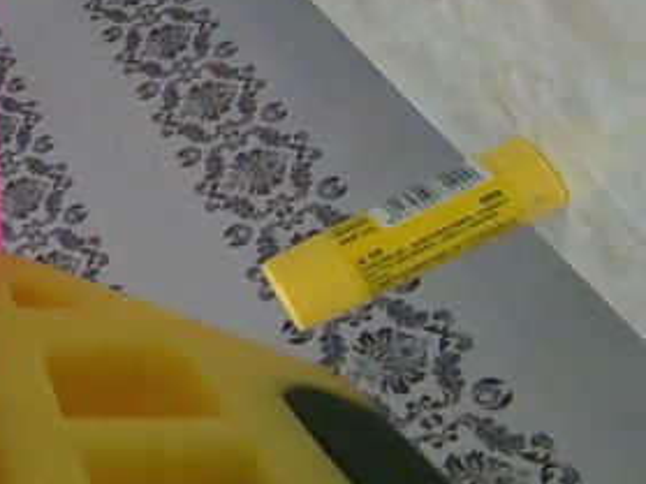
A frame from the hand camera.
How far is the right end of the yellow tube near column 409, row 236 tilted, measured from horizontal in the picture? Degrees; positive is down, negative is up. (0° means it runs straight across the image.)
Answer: -28
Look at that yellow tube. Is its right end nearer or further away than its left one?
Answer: Further away
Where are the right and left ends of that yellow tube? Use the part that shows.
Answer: column 548, row 163 and column 281, row 302
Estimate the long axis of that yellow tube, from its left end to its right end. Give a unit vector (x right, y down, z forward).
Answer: [0.85, -0.51, 0.12]
